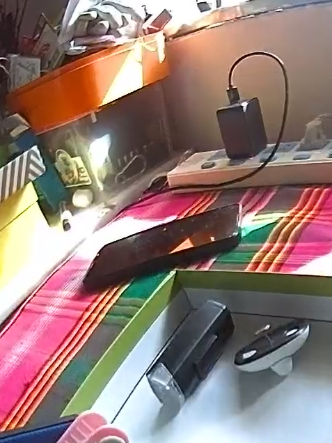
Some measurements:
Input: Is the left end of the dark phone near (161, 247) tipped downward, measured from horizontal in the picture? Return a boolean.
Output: true
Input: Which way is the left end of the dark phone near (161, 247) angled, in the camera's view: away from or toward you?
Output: away
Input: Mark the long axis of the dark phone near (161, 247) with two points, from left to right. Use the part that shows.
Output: (81, 276) and (243, 222)
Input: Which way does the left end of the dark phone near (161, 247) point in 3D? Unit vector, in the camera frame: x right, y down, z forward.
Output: (-0.93, 0.28, 0.25)
